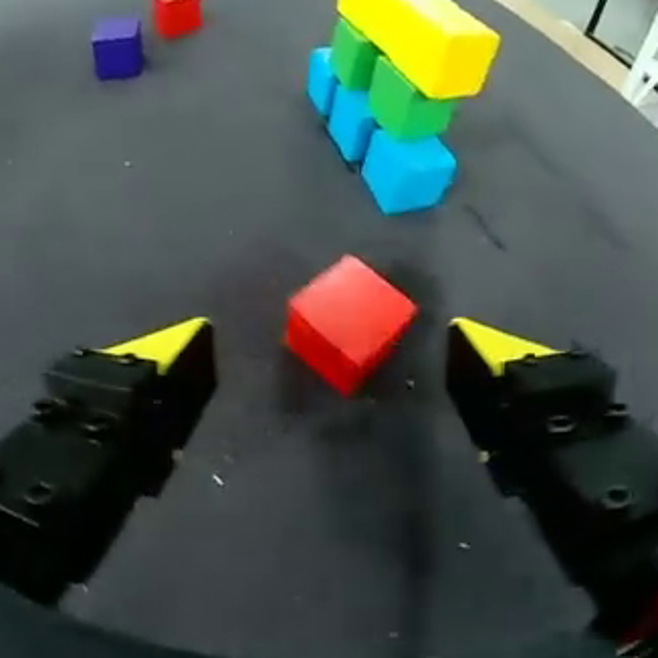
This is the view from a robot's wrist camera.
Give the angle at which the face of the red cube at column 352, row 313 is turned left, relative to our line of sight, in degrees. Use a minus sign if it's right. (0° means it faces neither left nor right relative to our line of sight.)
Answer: -11
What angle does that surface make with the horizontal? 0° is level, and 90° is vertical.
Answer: 2 degrees
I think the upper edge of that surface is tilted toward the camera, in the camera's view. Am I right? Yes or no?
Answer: no
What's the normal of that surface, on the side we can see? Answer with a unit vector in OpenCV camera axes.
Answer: [0.12, -0.43, -0.90]
